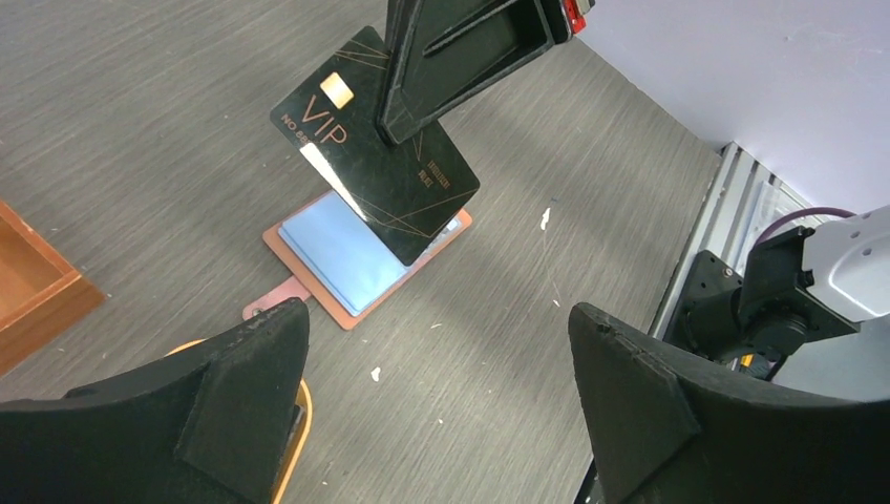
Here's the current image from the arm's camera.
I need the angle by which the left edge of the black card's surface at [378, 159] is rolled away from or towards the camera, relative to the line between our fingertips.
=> towards by 32 degrees
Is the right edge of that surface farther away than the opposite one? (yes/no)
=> yes
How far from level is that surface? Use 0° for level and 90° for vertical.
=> 34 degrees
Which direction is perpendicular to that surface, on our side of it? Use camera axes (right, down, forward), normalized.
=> (0.52, 0.16, -0.84)
